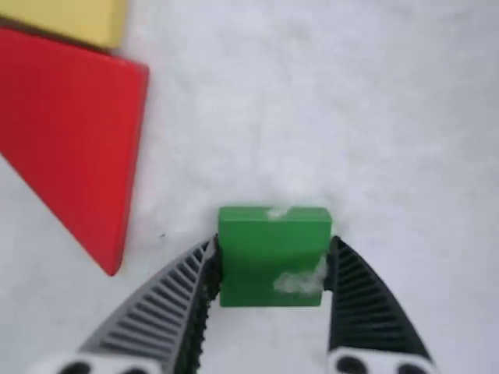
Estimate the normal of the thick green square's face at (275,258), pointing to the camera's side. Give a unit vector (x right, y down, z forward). [-0.03, 0.42, -0.90]
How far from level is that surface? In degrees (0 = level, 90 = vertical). 2 deg
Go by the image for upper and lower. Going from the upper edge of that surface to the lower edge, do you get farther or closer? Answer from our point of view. Farther
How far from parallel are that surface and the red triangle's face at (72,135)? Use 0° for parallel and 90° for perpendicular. 2 deg
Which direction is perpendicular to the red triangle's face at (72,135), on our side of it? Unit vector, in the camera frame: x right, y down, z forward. [-0.01, 0.40, -0.92]
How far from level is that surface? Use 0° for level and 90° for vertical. 2 deg
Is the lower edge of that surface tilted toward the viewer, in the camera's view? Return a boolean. False
